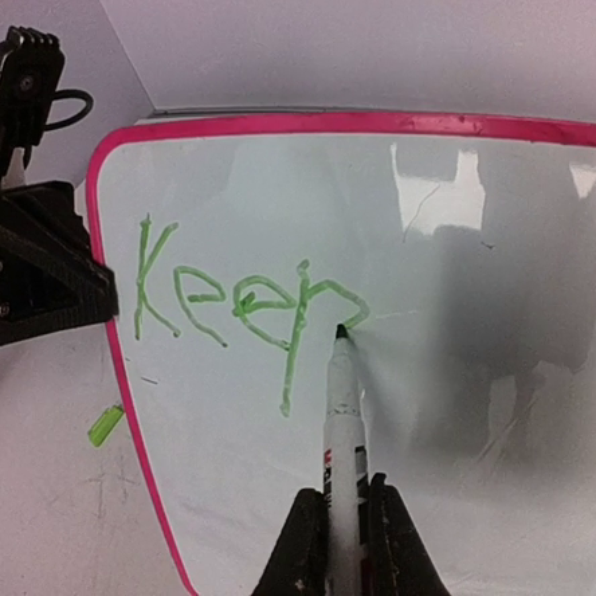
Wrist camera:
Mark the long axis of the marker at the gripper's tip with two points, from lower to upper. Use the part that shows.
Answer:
349,595 and 339,325
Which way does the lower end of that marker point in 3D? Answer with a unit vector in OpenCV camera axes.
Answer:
(-0.07, 0.43, -0.90)
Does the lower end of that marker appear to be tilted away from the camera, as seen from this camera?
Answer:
no
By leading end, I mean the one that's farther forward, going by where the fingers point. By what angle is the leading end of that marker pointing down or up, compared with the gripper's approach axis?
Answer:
down by 4°
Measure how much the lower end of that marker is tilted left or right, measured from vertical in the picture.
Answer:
right by 2°
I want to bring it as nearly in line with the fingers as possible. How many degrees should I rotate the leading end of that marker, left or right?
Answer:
turn it right by 1°
